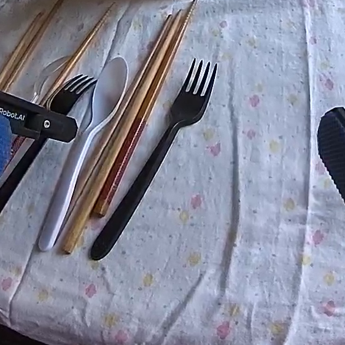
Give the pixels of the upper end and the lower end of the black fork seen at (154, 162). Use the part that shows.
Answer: (213, 62) and (92, 259)
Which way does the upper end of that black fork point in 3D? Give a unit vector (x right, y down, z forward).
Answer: (0.47, -0.84, 0.27)
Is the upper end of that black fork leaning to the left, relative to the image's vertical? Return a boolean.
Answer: false
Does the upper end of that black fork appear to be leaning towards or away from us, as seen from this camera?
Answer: away from us
